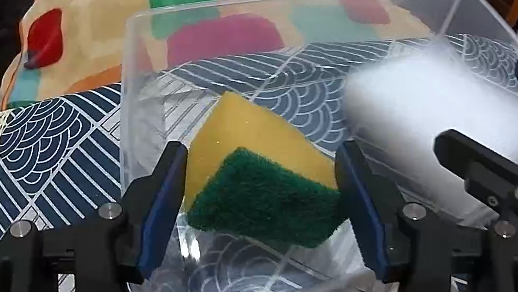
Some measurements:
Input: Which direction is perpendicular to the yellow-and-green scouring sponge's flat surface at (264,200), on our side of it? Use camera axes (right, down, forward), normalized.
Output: [0.12, 0.56, -0.82]
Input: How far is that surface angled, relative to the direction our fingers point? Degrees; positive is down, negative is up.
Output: 5
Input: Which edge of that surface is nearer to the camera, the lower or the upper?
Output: the upper edge
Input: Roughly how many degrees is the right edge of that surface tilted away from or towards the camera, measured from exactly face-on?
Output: 11 deg away from the camera
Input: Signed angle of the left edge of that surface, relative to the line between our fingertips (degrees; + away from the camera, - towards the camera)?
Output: -7
